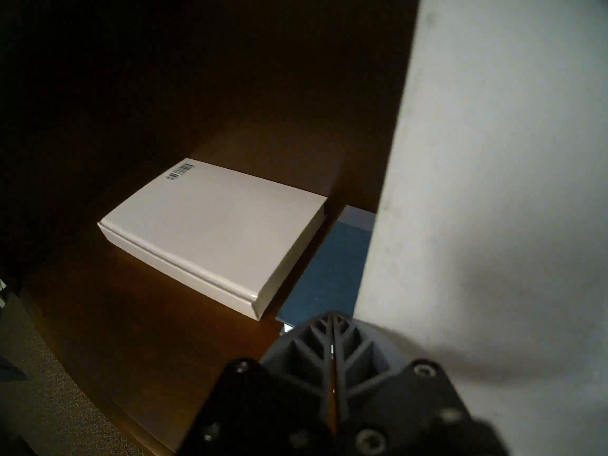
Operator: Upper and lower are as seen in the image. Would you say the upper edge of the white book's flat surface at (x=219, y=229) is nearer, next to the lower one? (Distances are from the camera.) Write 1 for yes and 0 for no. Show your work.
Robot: Normal (right, down, forward): x=-0.04, y=-0.72, z=-0.70
Result: 0
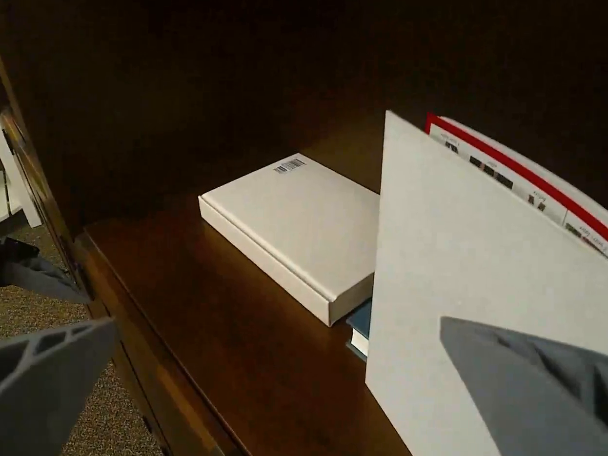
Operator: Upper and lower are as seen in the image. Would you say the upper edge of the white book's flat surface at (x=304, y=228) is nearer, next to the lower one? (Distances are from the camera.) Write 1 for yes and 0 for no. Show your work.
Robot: Normal (right, down, forward): x=-0.05, y=-0.79, z=-0.61
Result: 0
